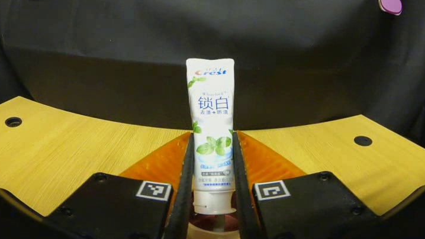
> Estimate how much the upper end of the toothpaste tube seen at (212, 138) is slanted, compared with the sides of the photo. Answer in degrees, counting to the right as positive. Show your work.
Ends: upper (210, 58); lower (216, 214)
Result: -2
